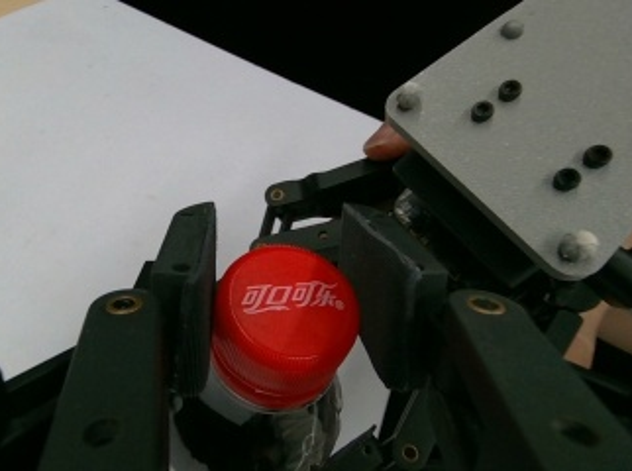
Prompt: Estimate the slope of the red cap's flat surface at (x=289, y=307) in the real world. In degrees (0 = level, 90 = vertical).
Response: 7°

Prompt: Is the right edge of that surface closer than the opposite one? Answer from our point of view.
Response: No

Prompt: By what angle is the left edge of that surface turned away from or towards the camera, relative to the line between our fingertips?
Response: 6° towards

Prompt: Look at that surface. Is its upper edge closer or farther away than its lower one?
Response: Farther away

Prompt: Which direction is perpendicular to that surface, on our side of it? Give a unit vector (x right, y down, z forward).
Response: [0.23, -0.63, -0.74]

